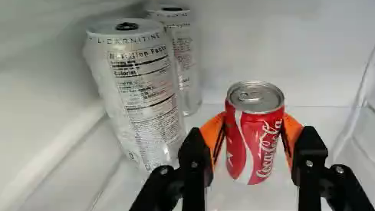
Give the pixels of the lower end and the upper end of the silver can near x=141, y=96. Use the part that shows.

x=158, y=169 and x=124, y=19

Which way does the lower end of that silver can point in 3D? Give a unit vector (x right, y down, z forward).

(0.09, 0.83, 0.55)

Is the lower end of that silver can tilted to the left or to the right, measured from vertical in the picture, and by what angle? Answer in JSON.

{"direction": "right", "degrees": 13}

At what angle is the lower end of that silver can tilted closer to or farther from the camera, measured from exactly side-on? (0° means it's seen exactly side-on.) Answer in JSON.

{"direction": "farther", "degrees": 33}

